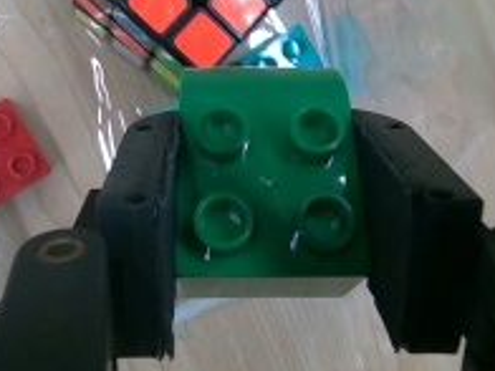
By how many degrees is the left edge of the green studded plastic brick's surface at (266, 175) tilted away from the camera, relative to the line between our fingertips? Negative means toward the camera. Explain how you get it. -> Normal (right, down, forward): (0.05, -0.27, -0.96)
Line between the fingertips: (1.00, 0.00, 0.06)
Result: 0
